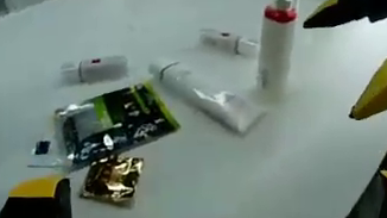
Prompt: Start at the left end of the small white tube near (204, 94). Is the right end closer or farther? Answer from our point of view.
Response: Closer

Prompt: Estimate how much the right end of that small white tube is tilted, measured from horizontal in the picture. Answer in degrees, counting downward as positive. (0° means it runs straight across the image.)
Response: 31

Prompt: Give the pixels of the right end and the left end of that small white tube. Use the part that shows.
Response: (257, 126) and (152, 62)

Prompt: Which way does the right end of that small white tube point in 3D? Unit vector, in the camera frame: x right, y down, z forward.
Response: (0.74, 0.48, -0.47)

